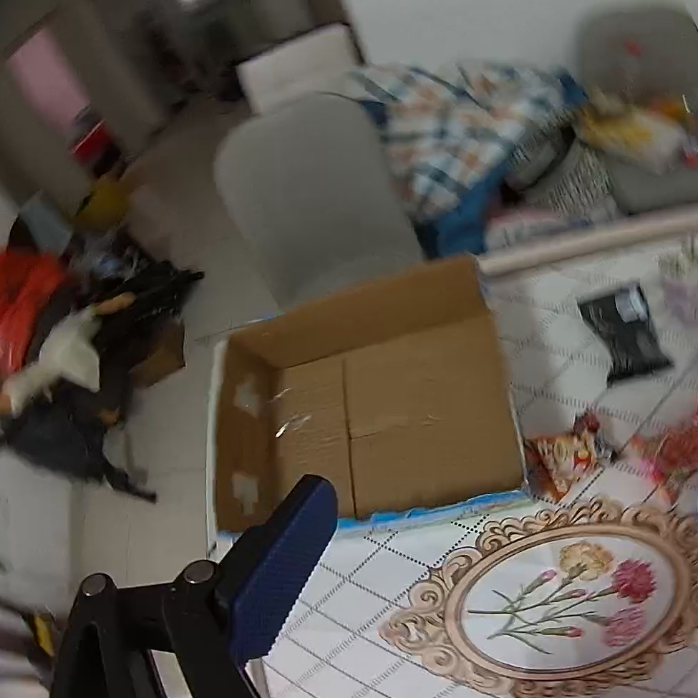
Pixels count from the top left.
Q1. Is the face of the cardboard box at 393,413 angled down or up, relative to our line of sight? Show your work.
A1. Normal (right, down, forward): x=-0.45, y=-0.44, z=-0.78
Result: Up

